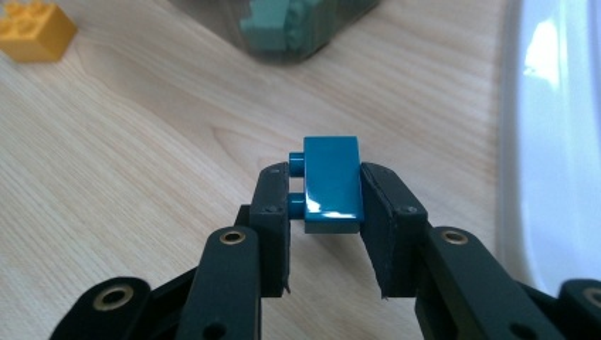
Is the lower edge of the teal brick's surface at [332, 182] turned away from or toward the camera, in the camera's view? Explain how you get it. Normal (right, down, forward): (0.01, -0.55, -0.84)
Result: toward
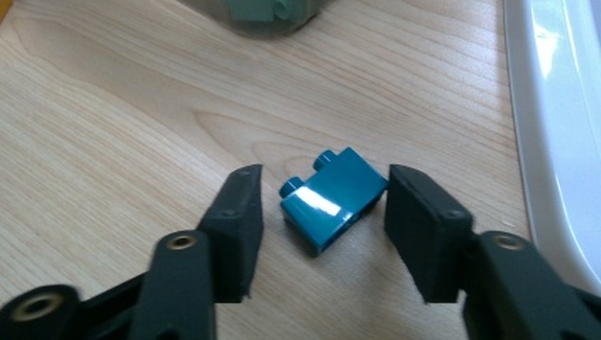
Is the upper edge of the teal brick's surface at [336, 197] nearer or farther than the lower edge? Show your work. Normal (right, down, forward): (0.05, -0.45, -0.89)
Result: farther
